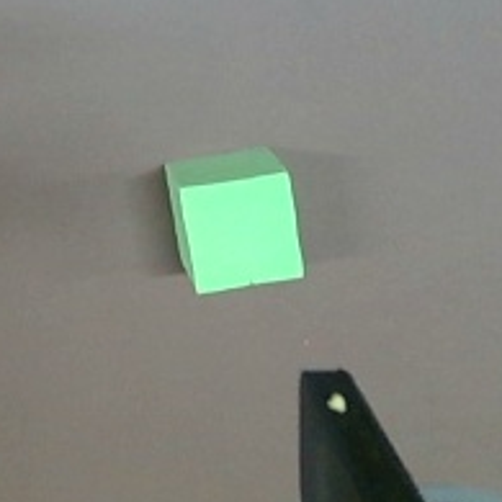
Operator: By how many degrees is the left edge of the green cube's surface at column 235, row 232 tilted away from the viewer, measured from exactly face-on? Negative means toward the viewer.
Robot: -8
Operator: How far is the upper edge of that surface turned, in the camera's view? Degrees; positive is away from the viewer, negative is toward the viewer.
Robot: -17
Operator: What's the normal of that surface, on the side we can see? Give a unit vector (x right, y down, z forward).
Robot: [0.15, 0.31, -0.94]
